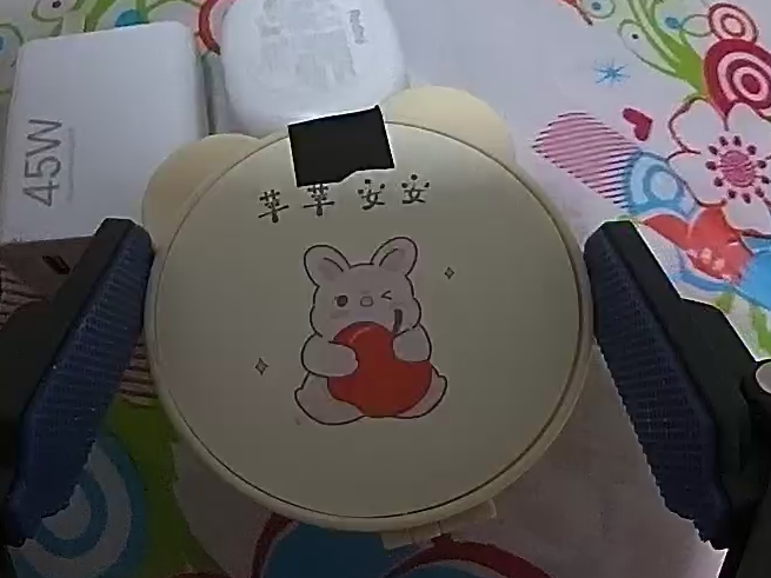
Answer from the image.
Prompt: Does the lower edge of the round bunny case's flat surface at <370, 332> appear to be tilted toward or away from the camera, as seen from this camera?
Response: Toward the camera.

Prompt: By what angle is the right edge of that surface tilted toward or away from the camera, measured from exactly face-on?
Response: Toward the camera by 3°.

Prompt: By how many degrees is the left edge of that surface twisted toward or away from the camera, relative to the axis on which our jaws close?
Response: Away from the camera by 4°.

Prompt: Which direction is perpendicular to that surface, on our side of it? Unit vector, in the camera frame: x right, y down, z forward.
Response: x=-0.04, y=-0.31, z=-0.95

